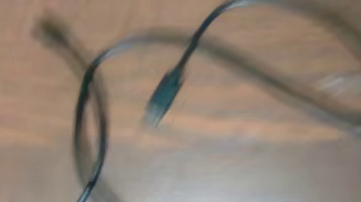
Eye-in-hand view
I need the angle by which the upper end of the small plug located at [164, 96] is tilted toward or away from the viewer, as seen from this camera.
Toward the viewer by 6°
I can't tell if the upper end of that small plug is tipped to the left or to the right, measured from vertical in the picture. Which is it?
To the right
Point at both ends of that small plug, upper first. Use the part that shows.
[180, 67] and [147, 125]
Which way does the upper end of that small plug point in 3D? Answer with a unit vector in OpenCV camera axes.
[0.49, -0.87, -0.09]
